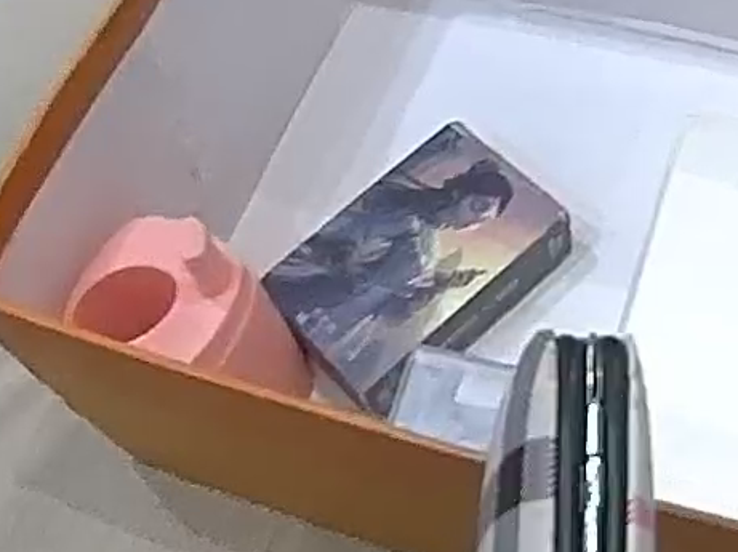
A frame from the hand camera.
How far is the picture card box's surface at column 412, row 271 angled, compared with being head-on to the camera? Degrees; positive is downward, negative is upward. -30
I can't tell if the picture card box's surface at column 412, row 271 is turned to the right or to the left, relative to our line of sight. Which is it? To the left
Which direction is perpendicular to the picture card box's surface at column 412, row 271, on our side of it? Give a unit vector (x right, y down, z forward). [-0.24, -0.48, -0.84]
